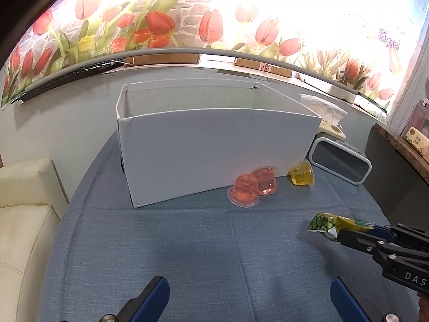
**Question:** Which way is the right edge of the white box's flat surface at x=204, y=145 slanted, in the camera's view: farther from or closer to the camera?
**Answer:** farther from the camera

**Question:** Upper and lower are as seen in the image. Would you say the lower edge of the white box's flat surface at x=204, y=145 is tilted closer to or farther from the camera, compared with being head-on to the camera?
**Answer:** farther from the camera

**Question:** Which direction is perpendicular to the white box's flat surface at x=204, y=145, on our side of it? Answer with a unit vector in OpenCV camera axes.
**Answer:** x=0.38, y=0.54, z=-0.75

